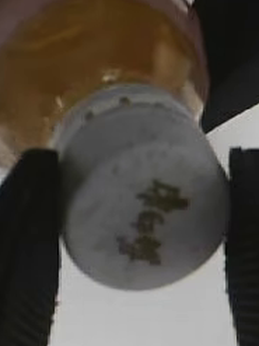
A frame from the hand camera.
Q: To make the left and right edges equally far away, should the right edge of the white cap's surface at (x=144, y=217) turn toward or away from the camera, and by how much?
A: Turn it 11° toward the camera.
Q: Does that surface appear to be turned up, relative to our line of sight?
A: No.
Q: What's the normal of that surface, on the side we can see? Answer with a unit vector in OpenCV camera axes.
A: (0.15, 0.47, -0.87)
